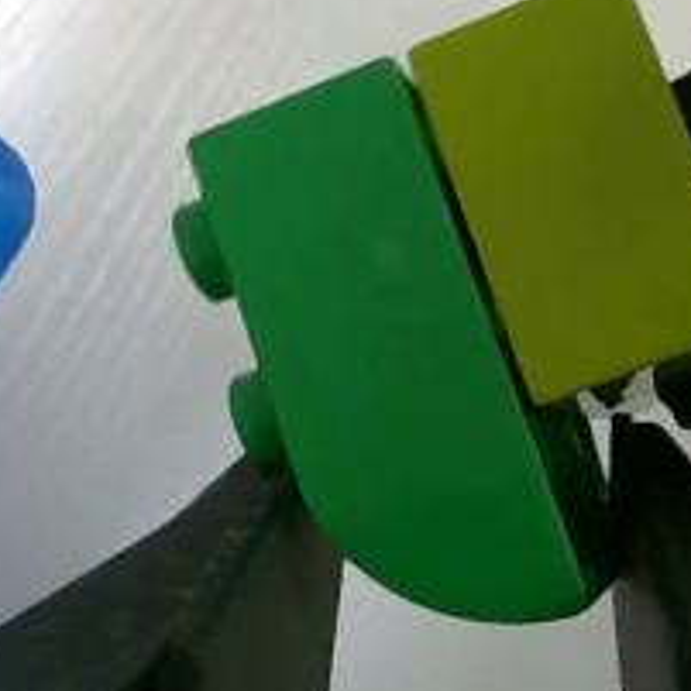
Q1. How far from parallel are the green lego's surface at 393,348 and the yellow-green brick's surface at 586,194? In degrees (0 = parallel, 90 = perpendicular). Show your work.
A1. Normal (right, down, forward): x=-0.29, y=-0.06, z=-0.96
Other normal: x=-0.27, y=-0.07, z=-0.96
Result: 1°

